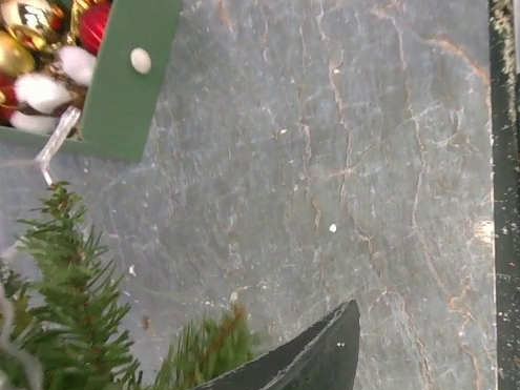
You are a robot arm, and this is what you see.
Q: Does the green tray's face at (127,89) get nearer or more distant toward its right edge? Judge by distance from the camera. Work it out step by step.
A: Normal (right, down, forward): [0.86, 0.14, -0.49]
Result: More distant
